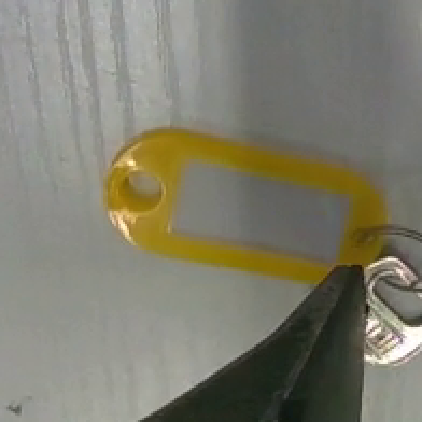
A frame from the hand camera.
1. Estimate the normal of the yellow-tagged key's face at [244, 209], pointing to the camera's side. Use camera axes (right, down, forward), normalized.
[-0.07, 0.48, -0.88]
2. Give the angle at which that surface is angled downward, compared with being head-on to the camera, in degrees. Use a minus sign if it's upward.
28
